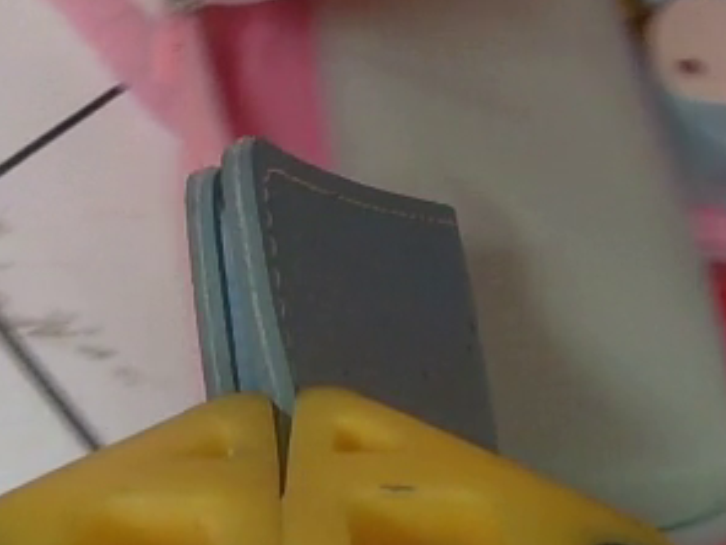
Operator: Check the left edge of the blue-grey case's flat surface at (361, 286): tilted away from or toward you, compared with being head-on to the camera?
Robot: Toward
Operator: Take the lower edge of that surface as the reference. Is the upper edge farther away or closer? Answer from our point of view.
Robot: Farther away
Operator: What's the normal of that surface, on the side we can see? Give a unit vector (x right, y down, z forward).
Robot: (0.82, -0.33, -0.46)
